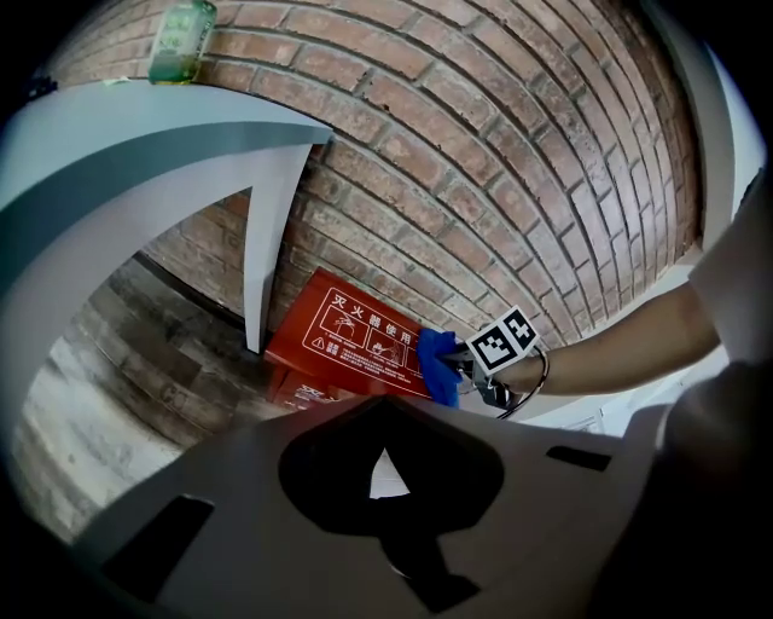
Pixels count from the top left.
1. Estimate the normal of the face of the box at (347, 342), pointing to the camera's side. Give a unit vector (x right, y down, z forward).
(0.55, -0.45, -0.70)
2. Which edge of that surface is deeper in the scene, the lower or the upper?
the upper edge
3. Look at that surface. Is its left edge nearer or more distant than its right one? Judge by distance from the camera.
nearer
